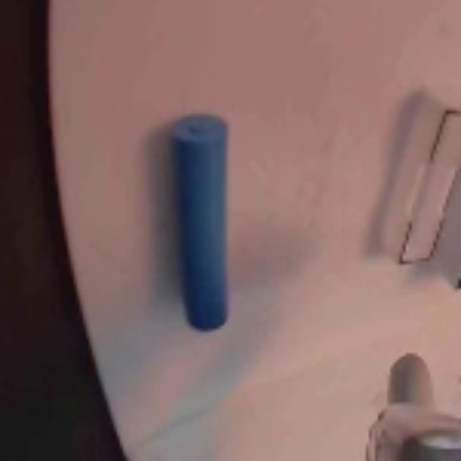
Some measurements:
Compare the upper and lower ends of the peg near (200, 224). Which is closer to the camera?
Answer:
Upper.
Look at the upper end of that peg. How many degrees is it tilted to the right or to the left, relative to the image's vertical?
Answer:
Left by 2°.
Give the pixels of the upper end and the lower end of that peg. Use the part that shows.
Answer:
(200, 114) and (208, 332)
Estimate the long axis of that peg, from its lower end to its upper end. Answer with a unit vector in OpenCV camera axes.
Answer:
x=-0.03, y=-0.86, z=-0.51
